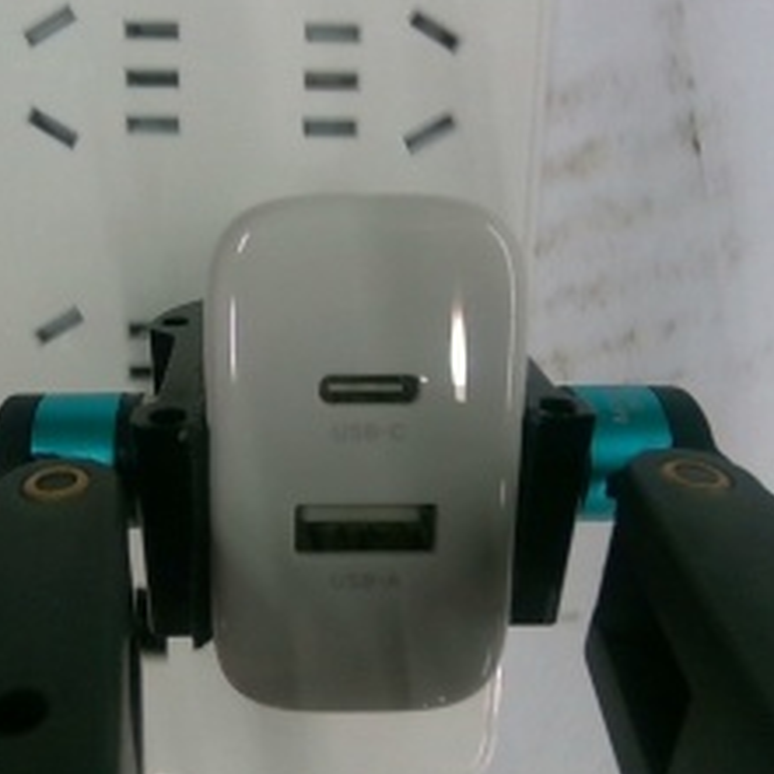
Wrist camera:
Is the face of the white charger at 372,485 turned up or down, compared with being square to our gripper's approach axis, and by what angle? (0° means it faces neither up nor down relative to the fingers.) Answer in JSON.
{"direction": "up", "degrees": 8}
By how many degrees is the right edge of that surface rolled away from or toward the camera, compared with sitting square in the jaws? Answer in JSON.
{"direction": "toward", "degrees": 1}
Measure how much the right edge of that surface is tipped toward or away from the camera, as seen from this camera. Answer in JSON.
{"direction": "away", "degrees": 7}
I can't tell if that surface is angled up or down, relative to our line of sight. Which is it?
Down.
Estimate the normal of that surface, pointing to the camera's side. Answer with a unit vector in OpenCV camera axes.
x=0.13, y=0.15, z=-0.98
